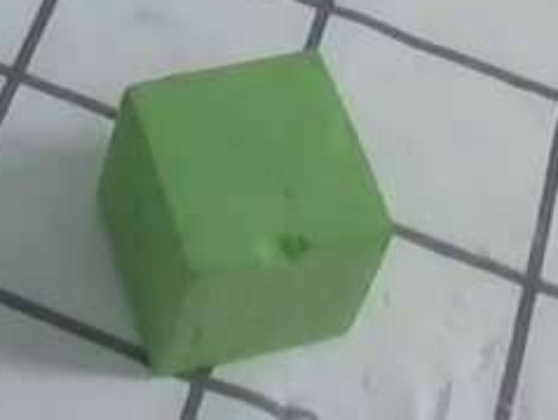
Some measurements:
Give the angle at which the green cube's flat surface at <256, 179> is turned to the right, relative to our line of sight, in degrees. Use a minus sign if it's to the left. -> 12
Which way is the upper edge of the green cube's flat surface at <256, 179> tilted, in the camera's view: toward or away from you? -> away
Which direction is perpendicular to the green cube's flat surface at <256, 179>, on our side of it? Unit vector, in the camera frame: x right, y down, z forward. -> (0.19, -0.49, -0.85)
